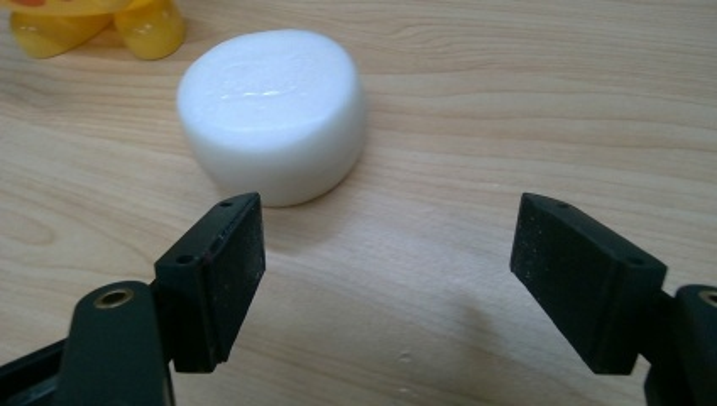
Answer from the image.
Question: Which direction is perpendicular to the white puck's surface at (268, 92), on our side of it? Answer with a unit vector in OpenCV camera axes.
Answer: x=-0.03, y=-0.49, z=-0.87

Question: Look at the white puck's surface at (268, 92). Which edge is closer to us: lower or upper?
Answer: lower

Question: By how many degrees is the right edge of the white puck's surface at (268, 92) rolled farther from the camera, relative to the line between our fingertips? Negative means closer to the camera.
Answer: -2

